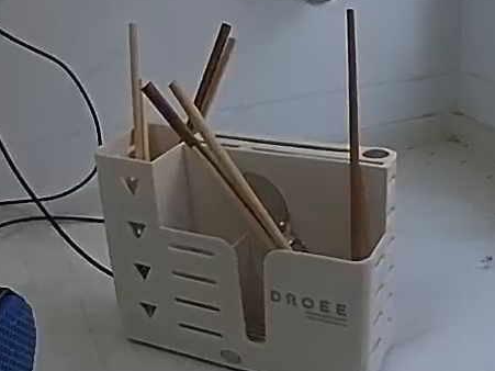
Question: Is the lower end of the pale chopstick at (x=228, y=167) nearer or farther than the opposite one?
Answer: farther

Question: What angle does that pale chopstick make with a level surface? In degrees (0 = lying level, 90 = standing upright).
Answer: 59°

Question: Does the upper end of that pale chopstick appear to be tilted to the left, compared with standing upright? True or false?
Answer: true

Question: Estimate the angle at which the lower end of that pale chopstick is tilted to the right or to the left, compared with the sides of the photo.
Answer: 35° right

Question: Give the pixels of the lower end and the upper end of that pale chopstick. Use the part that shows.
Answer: (x=286, y=251) and (x=170, y=83)

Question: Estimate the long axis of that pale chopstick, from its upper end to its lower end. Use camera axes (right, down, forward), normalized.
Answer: [0.55, 0.80, 0.25]

